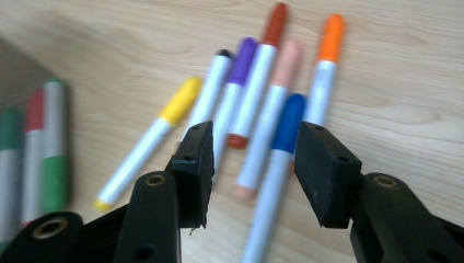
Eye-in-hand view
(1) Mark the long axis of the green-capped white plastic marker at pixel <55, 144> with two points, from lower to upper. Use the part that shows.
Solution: <54, 211> and <55, 78>
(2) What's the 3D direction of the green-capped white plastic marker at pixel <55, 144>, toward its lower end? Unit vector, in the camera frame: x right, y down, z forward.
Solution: [0.26, 0.90, -0.36]
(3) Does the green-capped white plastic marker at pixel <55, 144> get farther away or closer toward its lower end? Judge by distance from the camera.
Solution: closer
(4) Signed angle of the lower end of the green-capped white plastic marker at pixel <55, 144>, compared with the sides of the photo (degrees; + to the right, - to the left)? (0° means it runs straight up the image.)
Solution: 0
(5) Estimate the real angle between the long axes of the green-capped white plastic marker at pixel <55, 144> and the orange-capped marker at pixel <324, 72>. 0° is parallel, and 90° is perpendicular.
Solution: 33°
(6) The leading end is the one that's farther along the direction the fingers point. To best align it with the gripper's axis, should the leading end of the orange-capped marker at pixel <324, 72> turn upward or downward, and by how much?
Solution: turn it 59° down
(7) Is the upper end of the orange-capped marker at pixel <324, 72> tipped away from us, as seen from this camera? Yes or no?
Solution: yes
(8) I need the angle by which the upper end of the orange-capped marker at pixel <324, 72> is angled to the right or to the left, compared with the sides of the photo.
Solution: 12° right
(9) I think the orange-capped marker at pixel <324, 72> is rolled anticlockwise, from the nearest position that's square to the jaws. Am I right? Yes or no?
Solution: no
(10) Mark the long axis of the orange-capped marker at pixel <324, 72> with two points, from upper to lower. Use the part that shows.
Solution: <337, 14> and <313, 123>
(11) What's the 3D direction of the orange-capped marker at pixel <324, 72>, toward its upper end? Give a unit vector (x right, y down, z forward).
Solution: [0.28, -0.94, 0.21]
